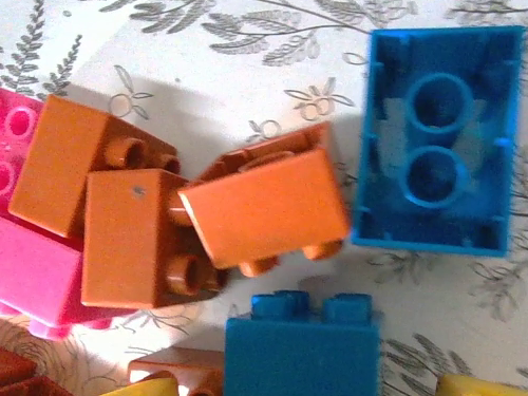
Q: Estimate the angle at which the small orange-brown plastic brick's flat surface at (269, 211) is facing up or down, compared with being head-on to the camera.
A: down by 20 degrees
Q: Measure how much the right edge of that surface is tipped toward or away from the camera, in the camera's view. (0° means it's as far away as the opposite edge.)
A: toward by 11 degrees
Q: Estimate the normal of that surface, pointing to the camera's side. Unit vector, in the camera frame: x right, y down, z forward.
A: x=-0.20, y=0.30, z=-0.93
